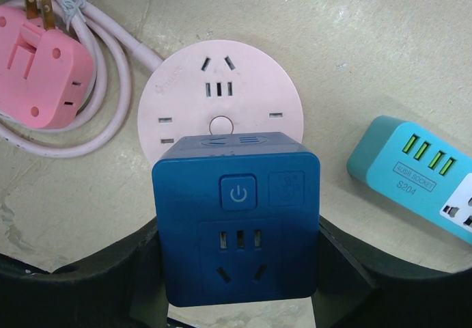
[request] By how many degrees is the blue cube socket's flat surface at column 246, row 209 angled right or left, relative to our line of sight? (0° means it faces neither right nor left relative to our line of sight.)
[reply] right by 5°
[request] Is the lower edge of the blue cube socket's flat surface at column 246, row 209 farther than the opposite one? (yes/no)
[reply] yes
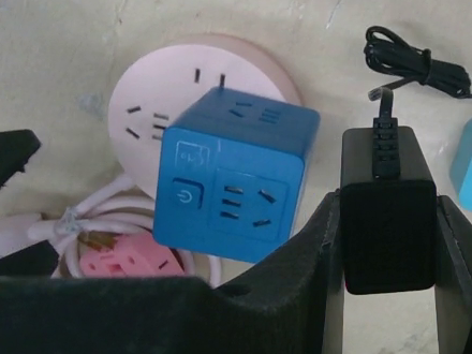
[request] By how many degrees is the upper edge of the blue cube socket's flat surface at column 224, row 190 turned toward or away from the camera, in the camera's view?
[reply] toward the camera by 28°
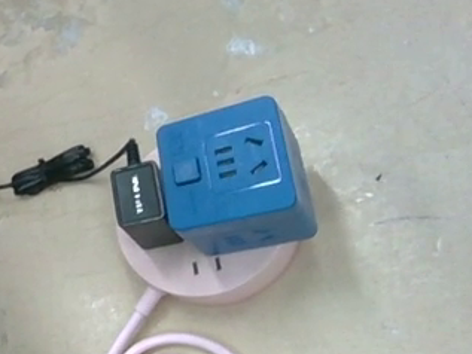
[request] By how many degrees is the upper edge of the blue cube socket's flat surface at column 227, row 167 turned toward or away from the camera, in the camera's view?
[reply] away from the camera by 19°
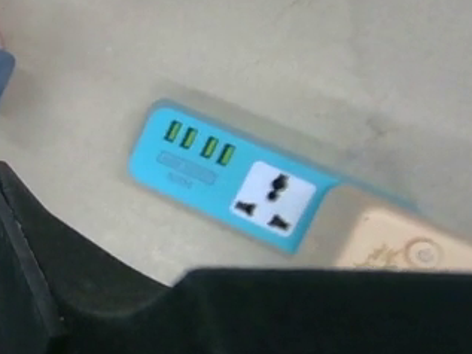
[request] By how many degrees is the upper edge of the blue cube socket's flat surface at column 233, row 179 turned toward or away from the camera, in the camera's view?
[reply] toward the camera by 14°
